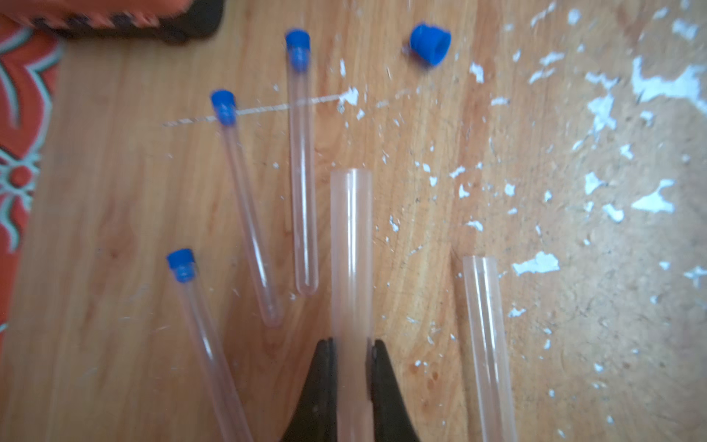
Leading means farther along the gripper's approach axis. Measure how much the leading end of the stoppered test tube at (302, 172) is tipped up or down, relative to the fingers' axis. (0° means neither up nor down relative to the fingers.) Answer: 57° up
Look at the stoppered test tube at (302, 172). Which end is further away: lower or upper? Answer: Upper
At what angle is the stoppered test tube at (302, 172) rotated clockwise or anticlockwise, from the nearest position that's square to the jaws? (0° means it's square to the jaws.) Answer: 4° anticlockwise
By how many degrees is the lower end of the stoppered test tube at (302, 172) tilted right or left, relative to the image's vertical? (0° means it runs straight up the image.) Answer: 2° right
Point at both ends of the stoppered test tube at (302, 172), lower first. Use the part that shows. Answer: (306, 295) and (297, 29)
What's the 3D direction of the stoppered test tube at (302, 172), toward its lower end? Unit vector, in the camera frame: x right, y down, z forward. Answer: (0.06, 0.99, -0.08)
